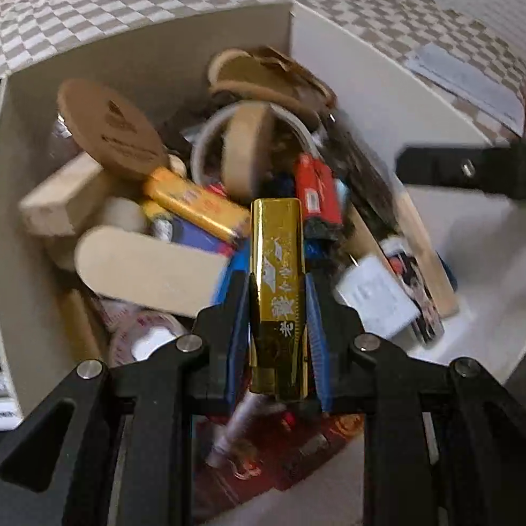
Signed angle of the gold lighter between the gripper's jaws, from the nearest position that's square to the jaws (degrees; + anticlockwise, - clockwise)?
1

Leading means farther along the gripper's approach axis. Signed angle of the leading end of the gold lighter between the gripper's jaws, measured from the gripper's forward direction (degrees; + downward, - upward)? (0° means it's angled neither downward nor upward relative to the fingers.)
-54

